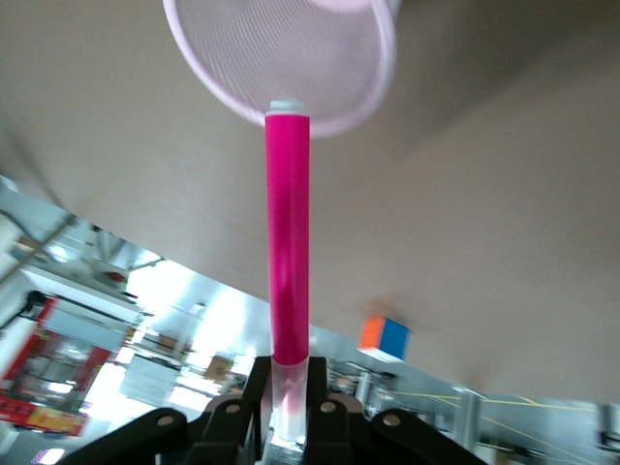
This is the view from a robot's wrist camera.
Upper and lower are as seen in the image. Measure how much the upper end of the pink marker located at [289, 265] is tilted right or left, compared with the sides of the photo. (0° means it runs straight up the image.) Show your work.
Ends: upper [288, 101]; lower [290, 440]
Result: 0°
